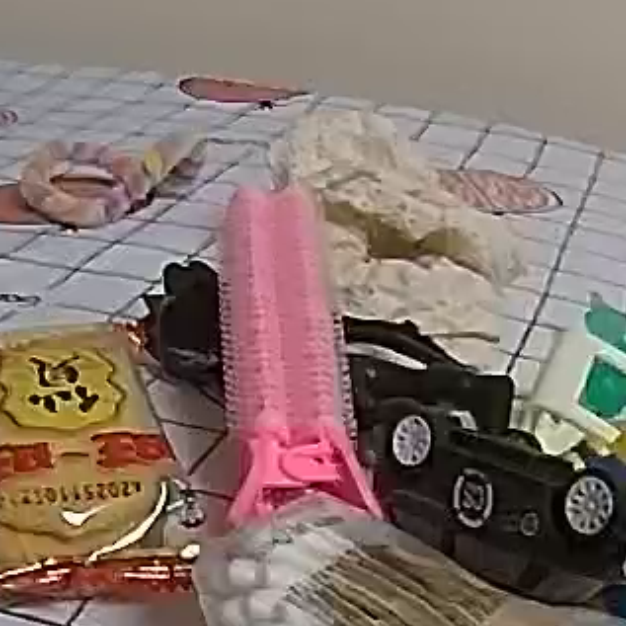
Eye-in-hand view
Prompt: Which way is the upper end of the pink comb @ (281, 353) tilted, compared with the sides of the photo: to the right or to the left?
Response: Left.

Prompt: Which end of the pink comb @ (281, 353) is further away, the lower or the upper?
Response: Upper.

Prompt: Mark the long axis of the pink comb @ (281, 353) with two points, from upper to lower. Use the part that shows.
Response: (256, 184) and (305, 522)

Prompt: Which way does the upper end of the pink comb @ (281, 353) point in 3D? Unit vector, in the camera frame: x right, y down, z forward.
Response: [-0.11, -0.68, 0.73]

